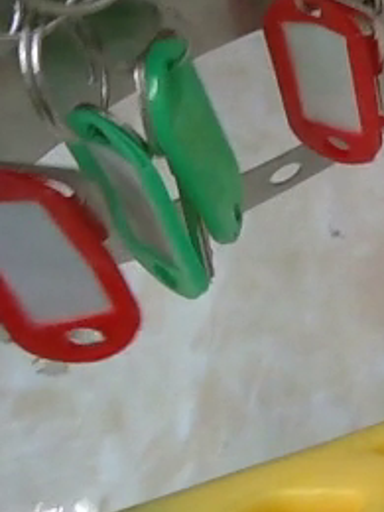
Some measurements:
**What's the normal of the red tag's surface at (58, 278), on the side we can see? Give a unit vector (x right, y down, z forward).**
x=-0.09, y=0.67, z=-0.74

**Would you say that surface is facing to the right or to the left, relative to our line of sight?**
To the left

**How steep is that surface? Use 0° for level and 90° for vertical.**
79 deg

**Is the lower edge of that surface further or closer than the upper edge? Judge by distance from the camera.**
Further

